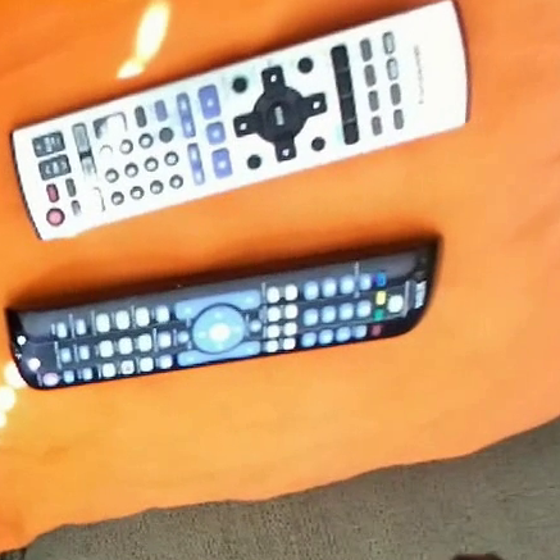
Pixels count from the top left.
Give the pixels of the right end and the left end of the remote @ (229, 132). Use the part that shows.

(466, 58) and (22, 196)

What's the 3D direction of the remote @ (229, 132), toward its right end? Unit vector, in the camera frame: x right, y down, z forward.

[0.96, -0.25, 0.10]

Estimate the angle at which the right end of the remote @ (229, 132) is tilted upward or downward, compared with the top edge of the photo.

Upward by 17 degrees

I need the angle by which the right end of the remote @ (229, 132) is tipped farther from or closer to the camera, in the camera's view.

Farther from the camera by 5 degrees

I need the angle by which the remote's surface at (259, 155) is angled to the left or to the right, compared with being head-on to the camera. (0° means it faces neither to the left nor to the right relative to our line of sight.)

To the right by 9 degrees

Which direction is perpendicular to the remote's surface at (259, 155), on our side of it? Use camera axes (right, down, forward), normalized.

[0.17, 0.25, -0.95]

